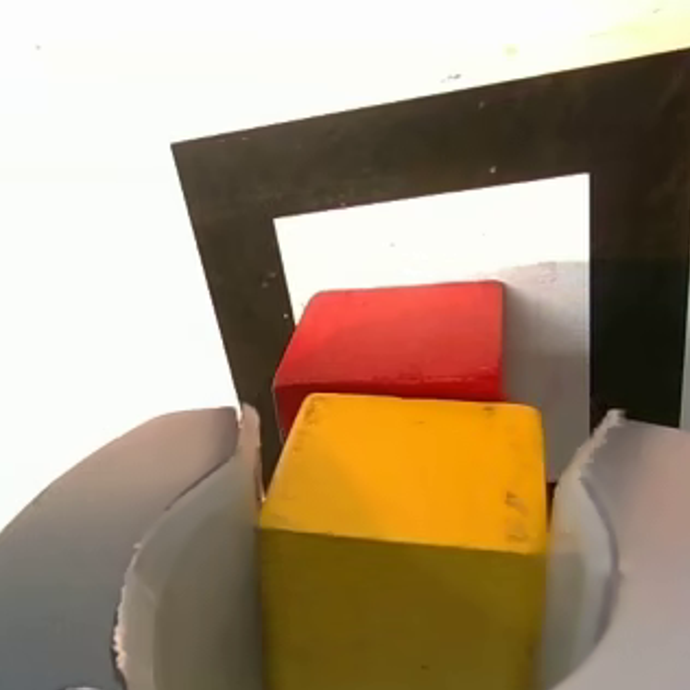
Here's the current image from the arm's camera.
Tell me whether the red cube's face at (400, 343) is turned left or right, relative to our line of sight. Left
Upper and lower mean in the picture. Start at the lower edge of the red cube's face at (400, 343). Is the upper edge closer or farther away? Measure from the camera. Farther away
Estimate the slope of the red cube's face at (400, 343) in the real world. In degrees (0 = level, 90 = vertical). 90°
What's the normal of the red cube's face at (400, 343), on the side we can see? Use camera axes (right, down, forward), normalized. x=-0.11, y=-0.89, z=-0.45
